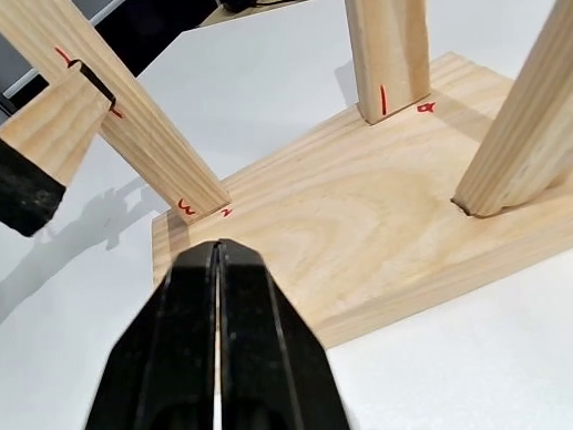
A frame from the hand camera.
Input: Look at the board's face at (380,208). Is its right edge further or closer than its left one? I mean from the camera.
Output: closer
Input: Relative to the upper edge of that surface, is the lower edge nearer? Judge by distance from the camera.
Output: yep
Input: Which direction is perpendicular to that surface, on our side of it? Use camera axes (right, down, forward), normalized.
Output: x=-0.36, y=-0.62, z=-0.70
